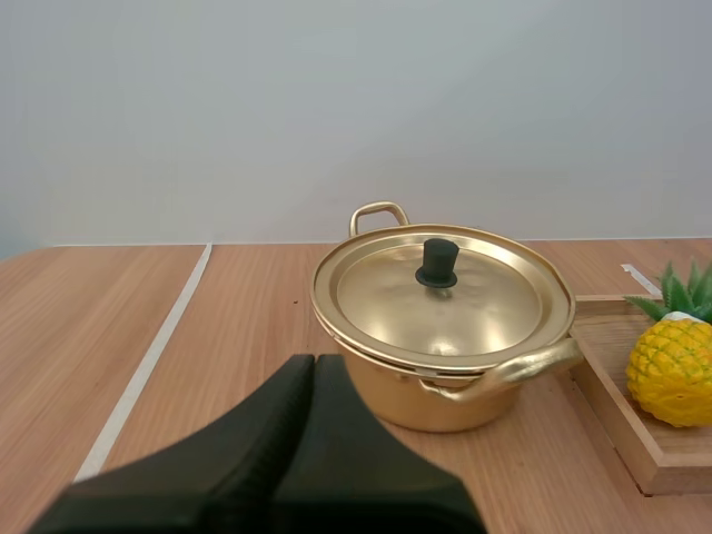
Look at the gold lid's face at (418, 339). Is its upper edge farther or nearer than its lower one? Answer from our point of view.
farther
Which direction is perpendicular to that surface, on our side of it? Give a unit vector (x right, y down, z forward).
(-0.03, -0.86, -0.50)
